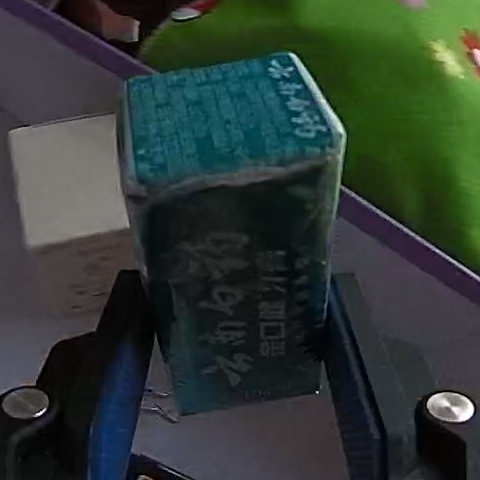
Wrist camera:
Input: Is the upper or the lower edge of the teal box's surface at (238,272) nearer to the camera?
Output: Upper.
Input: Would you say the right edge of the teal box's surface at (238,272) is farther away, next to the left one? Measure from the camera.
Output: Yep.
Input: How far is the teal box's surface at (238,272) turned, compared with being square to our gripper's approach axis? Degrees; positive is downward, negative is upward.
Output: 20
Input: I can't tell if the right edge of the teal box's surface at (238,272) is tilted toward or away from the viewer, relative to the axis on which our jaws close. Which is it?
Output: Away.
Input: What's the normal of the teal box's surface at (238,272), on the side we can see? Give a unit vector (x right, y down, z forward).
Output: (0.20, 0.70, -0.68)
